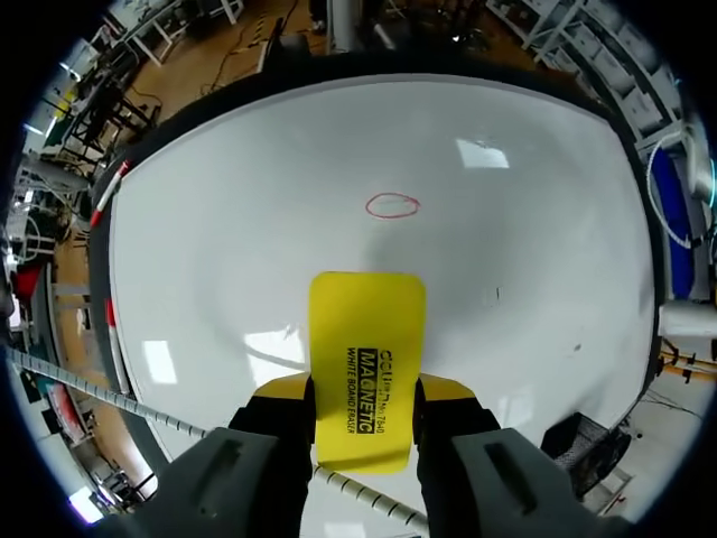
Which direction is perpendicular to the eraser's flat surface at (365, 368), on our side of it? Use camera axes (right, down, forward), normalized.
(-0.01, -0.11, -0.99)
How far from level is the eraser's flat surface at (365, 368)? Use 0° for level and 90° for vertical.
3 deg.
